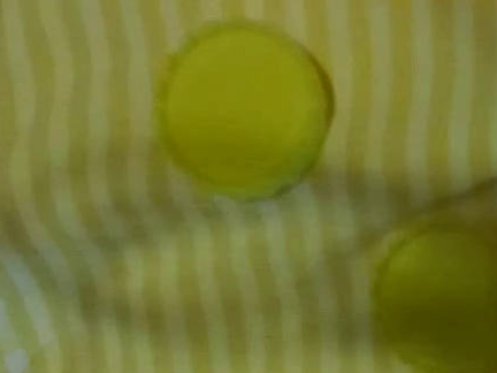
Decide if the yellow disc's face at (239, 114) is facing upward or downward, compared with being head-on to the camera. up
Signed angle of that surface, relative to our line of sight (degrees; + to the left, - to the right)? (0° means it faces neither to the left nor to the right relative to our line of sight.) 27
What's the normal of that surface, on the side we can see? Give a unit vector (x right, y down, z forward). [-0.44, -0.17, -0.88]
